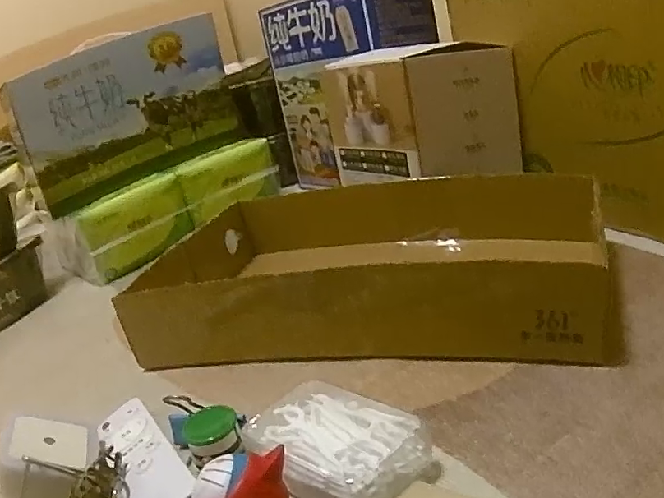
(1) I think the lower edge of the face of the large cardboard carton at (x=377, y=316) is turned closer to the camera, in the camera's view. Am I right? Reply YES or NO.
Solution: NO
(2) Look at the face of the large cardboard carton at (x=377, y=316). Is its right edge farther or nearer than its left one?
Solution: Nearer
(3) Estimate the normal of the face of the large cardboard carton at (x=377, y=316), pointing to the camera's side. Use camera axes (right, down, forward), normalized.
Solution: (-0.31, 0.39, -0.87)
